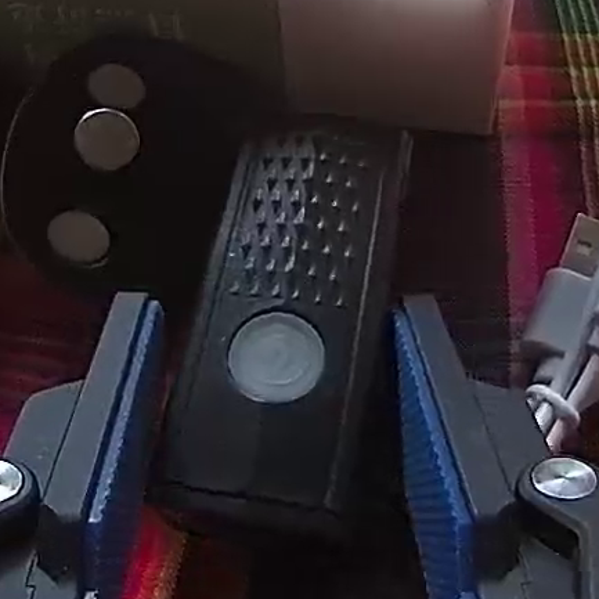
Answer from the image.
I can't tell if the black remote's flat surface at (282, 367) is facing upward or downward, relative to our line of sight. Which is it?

Upward.

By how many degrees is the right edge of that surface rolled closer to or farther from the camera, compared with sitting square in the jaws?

6 degrees closer to the camera.

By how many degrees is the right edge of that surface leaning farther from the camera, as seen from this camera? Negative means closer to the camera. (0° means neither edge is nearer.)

-5

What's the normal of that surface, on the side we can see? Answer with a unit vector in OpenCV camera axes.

[-0.07, -0.41, -0.91]

